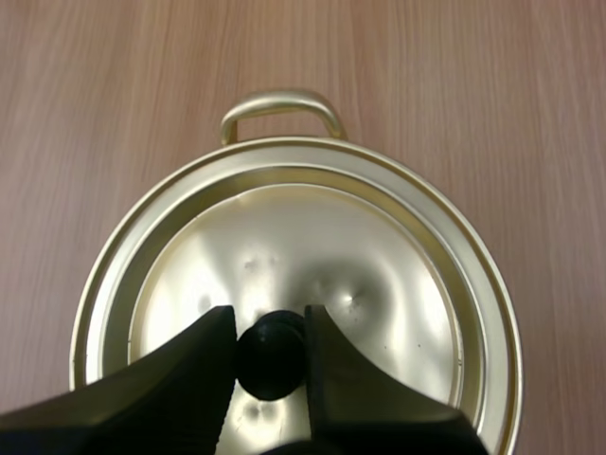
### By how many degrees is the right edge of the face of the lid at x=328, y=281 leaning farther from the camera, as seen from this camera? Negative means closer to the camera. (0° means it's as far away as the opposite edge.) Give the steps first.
Normal (right, down, forward): (-0.17, -0.16, -0.97)
Result: -6

